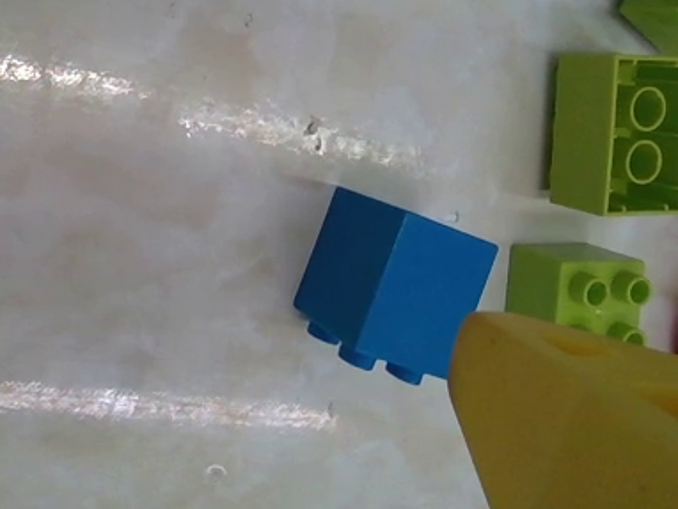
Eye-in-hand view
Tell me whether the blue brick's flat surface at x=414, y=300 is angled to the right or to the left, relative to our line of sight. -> right
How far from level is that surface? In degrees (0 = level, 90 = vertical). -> 2 degrees
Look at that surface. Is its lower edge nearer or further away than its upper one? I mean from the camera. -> further away
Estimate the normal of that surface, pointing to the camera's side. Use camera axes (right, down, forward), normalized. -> x=0.49, y=0.28, z=-0.83
